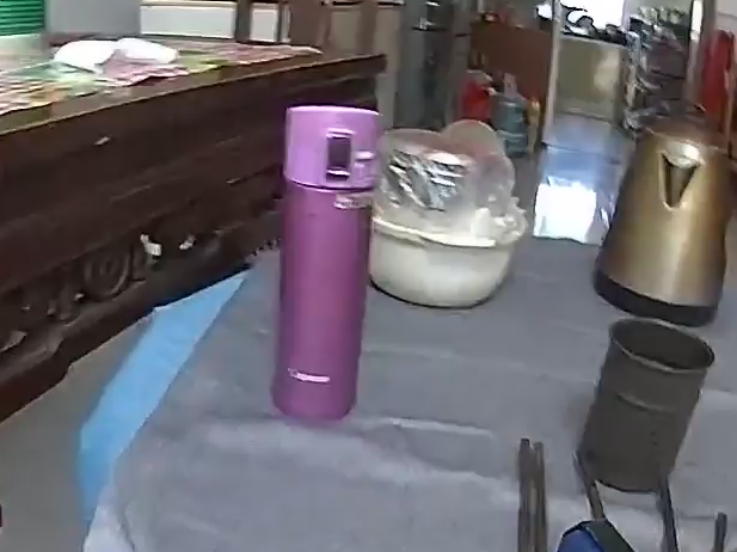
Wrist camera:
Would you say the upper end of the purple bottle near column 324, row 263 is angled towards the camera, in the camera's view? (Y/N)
Y
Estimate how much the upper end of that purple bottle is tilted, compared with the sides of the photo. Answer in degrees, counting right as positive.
4
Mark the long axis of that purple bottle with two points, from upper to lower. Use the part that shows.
column 333, row 106 and column 313, row 421
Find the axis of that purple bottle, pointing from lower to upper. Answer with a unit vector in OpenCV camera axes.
x=0.09, y=-0.92, z=-0.39
